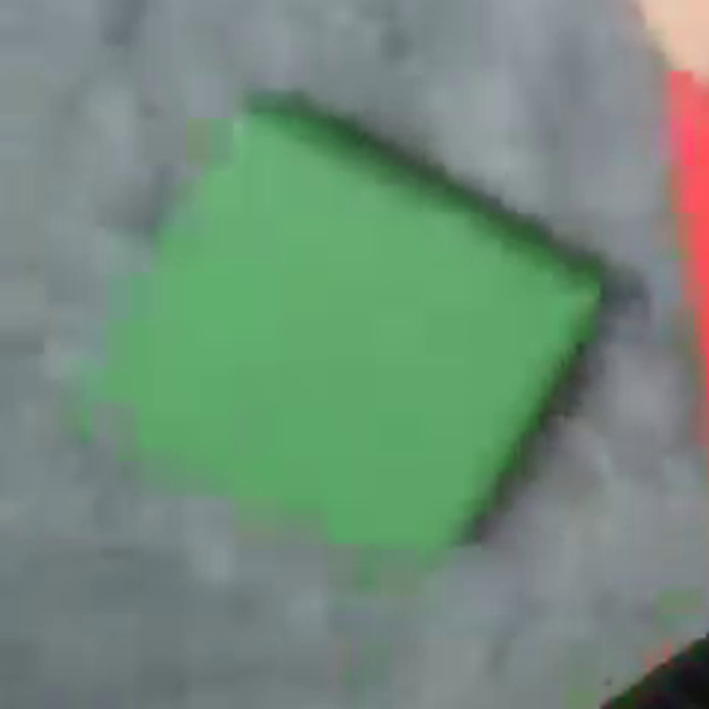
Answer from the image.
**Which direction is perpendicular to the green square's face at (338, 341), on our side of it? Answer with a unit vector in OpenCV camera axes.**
(-0.23, 0.32, -0.92)

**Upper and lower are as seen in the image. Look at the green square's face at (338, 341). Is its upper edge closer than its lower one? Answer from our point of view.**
Yes.

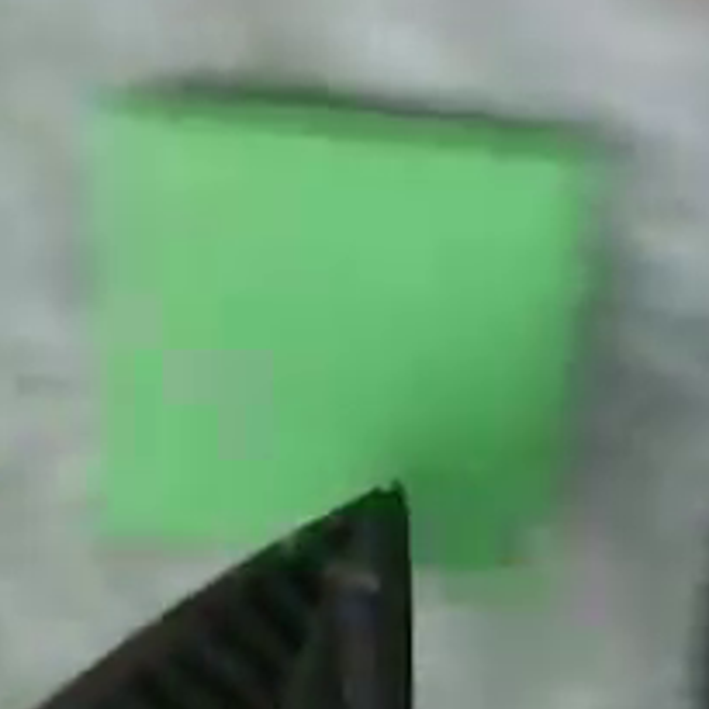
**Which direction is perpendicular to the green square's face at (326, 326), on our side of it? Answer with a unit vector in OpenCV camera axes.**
(-0.08, 0.42, -0.91)

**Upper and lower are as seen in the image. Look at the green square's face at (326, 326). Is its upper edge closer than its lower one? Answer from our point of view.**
Yes.

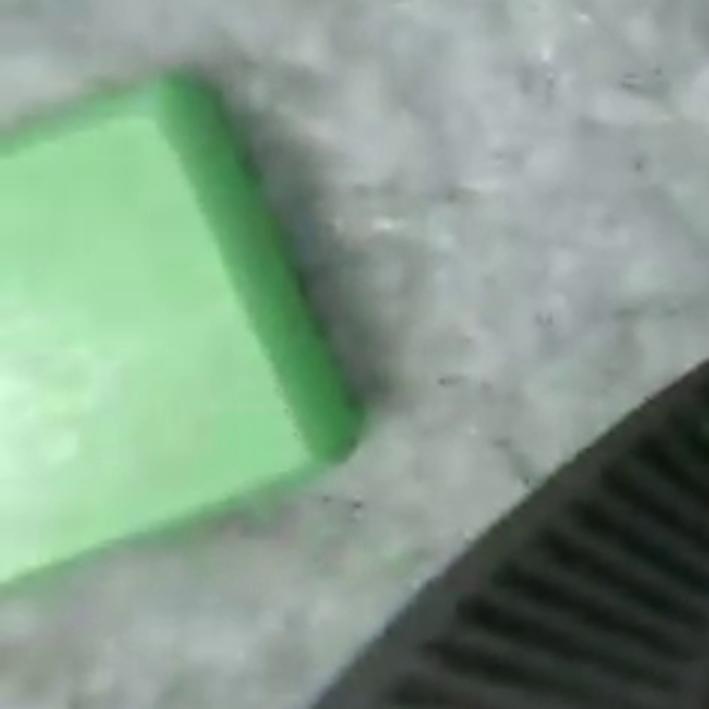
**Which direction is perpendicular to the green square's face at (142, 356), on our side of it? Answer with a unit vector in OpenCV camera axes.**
(-0.26, 0.21, -0.94)

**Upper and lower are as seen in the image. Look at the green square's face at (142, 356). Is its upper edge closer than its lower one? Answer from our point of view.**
Yes.

